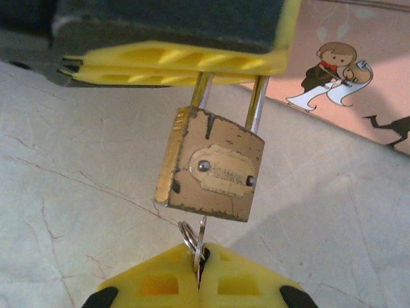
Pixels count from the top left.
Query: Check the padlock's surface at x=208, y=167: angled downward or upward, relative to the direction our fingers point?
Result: up
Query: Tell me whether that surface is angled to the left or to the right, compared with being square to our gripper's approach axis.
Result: right
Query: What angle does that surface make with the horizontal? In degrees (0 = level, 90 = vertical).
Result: 32 degrees
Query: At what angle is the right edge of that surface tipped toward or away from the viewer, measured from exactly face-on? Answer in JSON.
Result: {"direction": "away", "degrees": 34}
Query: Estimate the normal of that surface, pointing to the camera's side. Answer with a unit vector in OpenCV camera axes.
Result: [0.54, -0.02, -0.84]
